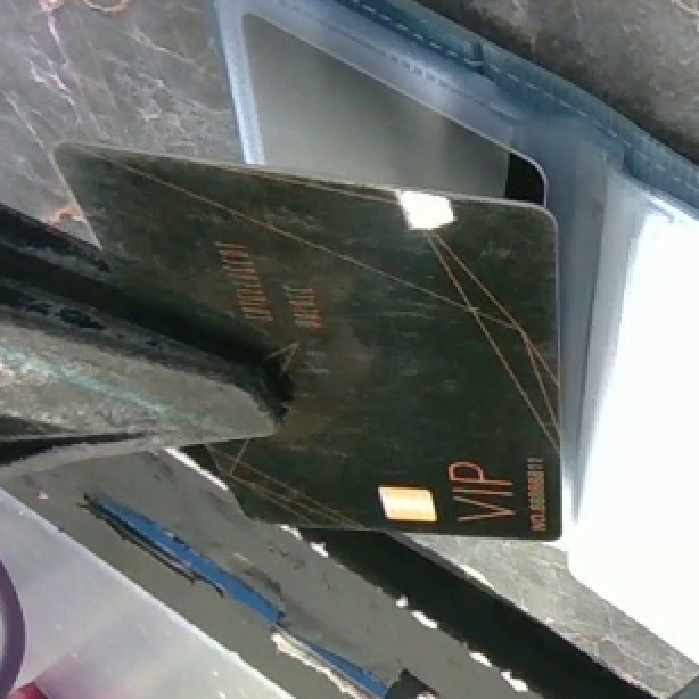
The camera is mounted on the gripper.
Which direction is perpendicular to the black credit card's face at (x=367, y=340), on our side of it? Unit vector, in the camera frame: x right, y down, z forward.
x=-0.23, y=0.63, z=-0.74
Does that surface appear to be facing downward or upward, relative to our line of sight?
down
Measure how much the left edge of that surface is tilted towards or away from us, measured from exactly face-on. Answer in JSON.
{"direction": "away", "degrees": 16}
